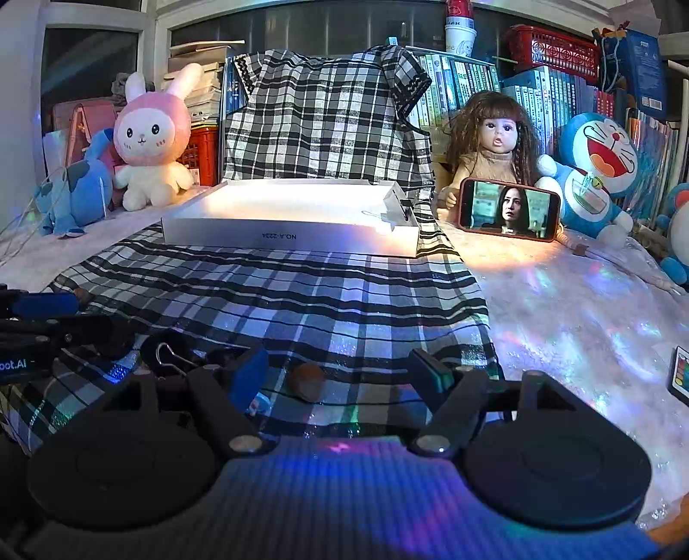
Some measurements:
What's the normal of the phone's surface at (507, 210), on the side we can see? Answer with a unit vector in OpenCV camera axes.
[-0.15, 0.30, -0.94]
